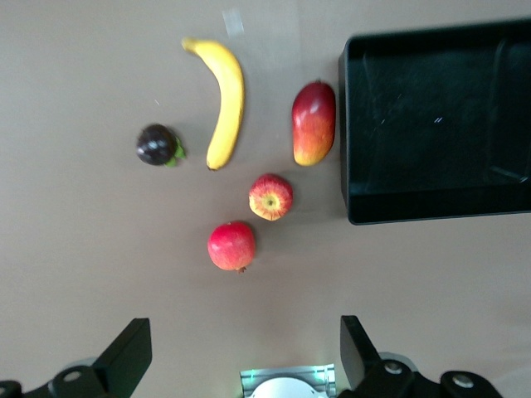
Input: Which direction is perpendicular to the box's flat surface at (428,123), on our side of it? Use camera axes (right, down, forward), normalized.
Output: (-0.04, 0.33, -0.94)
